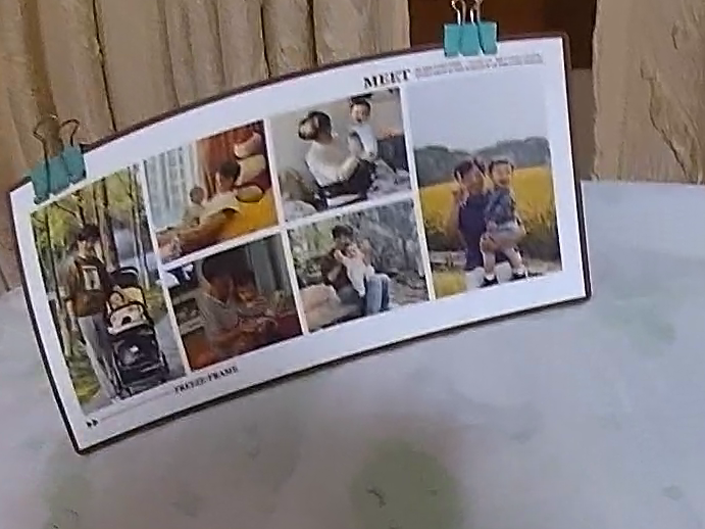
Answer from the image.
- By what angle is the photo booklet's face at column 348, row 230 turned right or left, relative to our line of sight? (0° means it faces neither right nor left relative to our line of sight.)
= 0 degrees
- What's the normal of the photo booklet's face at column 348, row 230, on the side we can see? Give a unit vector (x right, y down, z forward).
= [0.01, 0.13, -0.99]
